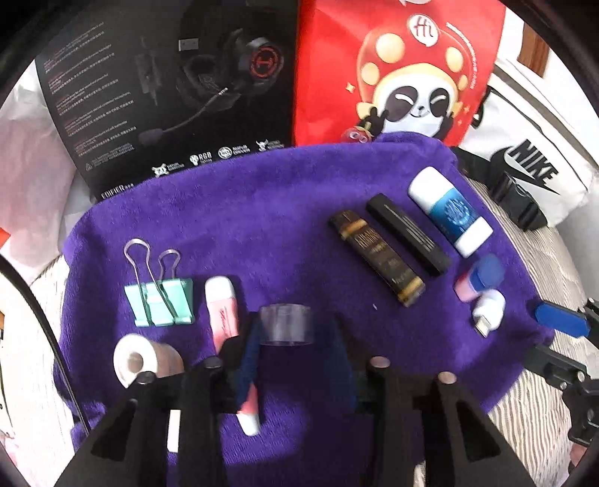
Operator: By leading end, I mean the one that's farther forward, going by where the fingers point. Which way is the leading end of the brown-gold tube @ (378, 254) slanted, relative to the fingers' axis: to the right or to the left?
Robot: left
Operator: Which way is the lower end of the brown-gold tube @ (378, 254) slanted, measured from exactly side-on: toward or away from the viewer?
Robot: toward
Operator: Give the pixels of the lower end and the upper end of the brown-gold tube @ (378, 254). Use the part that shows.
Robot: (417, 299) and (336, 211)
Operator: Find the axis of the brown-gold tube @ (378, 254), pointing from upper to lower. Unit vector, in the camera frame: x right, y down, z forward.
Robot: [0.59, 0.69, -0.42]
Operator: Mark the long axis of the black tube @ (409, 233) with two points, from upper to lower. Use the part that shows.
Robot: (371, 197) and (443, 272)
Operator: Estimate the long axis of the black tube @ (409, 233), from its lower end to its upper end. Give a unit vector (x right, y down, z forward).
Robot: [-0.58, -0.70, 0.42]
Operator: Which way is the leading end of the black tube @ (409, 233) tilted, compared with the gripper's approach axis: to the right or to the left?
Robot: left
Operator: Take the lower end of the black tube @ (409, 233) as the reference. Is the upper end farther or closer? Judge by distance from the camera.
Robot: farther
